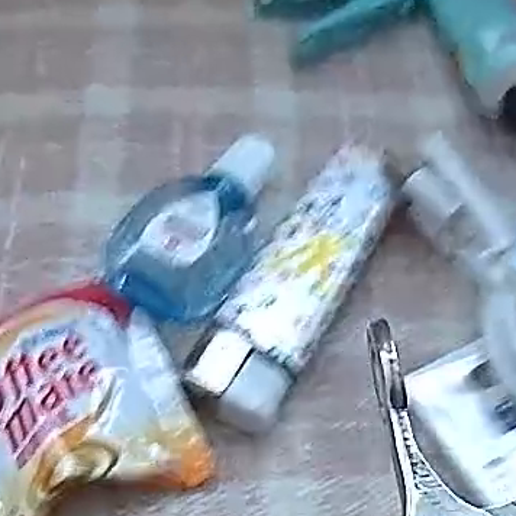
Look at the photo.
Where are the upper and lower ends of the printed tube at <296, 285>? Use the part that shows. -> <379, 152> and <216, 419>
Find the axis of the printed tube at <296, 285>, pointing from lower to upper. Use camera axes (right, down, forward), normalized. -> [0.46, -0.71, 0.54]
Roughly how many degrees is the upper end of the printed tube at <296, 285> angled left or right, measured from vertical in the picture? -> Right by 31 degrees.
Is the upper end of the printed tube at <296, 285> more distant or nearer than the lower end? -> More distant.
